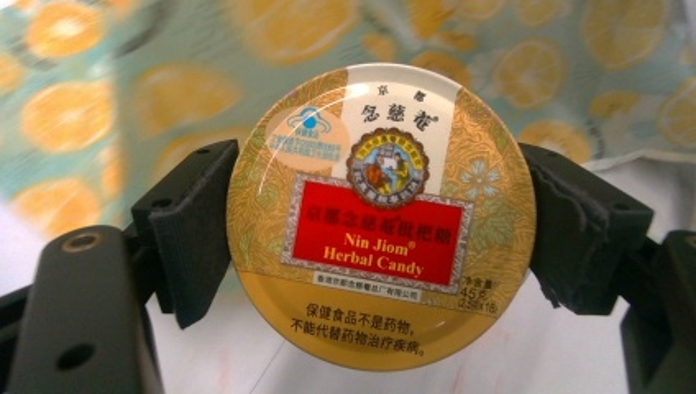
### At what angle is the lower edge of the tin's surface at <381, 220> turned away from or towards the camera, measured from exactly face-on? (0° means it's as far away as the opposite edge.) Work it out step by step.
Normal (right, down, forward): x=-0.02, y=0.05, z=-1.00
Result: 7 deg away

